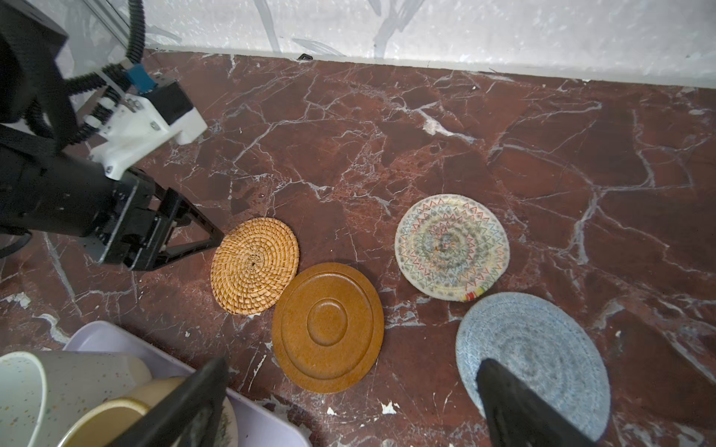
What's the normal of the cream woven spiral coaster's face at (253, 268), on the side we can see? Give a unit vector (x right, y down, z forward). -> [-0.16, -0.41, -0.90]
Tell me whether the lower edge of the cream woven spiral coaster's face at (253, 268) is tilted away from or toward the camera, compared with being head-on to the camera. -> Toward the camera.
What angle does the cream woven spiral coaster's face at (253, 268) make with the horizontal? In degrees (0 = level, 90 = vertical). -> 1°.
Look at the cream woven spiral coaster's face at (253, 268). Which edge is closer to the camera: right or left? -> The right edge.
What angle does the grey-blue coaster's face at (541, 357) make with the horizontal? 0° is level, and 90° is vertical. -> 1°.
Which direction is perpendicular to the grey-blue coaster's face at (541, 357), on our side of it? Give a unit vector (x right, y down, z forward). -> [-0.17, -0.43, -0.89]
